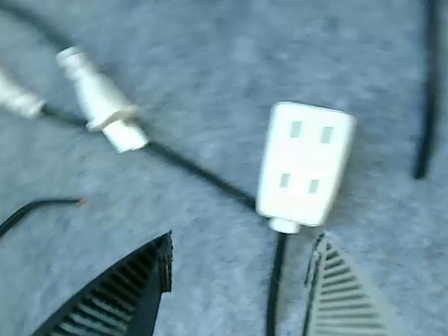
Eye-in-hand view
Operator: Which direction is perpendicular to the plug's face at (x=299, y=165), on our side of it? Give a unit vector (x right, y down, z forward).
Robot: x=-0.17, y=0.25, z=-0.95
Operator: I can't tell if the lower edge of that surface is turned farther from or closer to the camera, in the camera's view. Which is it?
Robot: Farther
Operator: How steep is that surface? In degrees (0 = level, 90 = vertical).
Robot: 3 deg
